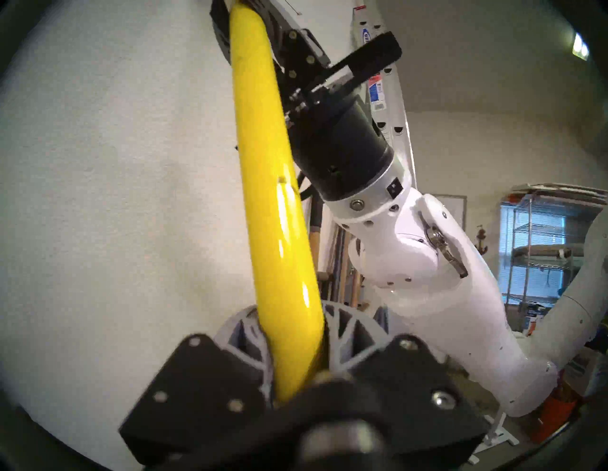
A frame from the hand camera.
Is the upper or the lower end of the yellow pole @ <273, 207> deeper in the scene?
Upper.
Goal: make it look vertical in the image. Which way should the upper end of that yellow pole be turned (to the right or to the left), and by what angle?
Turn it 9° right.
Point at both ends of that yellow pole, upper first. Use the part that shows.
<244, 1> and <305, 396>
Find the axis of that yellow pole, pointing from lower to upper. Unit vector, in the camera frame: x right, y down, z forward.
[-0.18, -0.97, 0.17]
